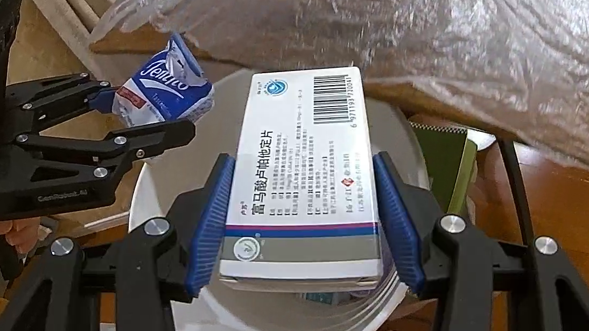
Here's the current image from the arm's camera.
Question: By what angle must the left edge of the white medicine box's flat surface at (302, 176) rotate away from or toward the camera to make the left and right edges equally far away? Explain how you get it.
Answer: Normal (right, down, forward): [-0.13, -0.52, -0.85]
Result: turn it 7 deg toward the camera

